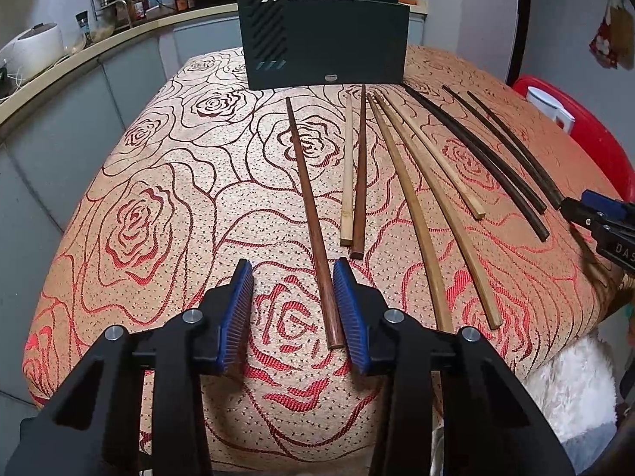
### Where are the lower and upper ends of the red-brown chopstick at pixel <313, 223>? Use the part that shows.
<336, 349> and <287, 98>

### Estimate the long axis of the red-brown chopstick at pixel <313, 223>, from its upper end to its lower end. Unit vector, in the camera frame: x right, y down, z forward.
(0.16, 0.78, -0.60)

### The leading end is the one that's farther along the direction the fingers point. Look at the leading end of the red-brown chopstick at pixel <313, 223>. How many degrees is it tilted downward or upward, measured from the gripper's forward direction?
Upward by 29°

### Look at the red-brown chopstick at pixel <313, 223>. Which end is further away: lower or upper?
The upper end

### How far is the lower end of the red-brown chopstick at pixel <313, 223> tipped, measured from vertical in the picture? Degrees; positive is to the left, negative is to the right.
-11

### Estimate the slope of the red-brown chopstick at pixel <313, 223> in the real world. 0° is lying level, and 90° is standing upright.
0°

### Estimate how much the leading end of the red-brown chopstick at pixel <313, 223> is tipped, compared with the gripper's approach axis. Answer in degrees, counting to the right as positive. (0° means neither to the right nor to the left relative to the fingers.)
-5

